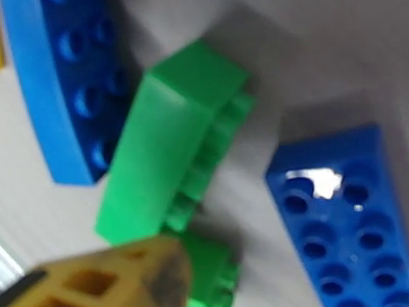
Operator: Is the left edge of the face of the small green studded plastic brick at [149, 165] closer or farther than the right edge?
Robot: farther
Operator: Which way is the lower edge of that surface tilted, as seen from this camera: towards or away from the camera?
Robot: away
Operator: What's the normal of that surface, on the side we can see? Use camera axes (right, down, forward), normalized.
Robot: (-0.35, 0.46, -0.81)
